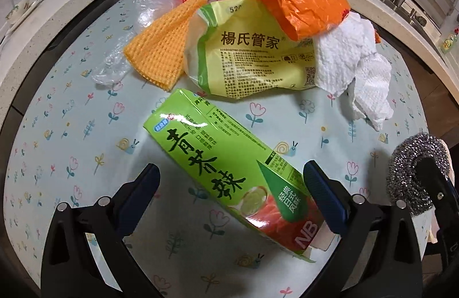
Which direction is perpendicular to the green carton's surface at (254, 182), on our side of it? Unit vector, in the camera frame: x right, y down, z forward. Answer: [0.06, -0.30, -0.95]
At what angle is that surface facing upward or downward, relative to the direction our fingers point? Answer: upward by 45°
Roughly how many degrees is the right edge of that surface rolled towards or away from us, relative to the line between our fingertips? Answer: away from us by 3°
